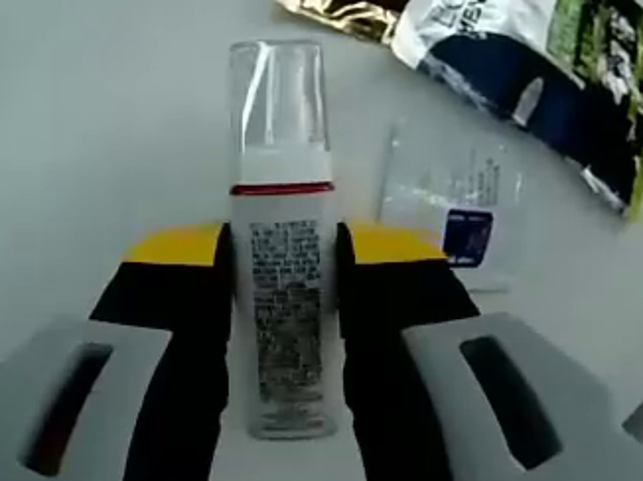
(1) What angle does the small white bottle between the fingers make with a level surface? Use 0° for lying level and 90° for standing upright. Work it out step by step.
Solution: Ends: upper 269,41; lower 296,438
Axis, lower to upper (right, down, forward): (-0.07, -0.98, -0.17)
Up: (0.17, 0.13, -0.98)
Result: 2°
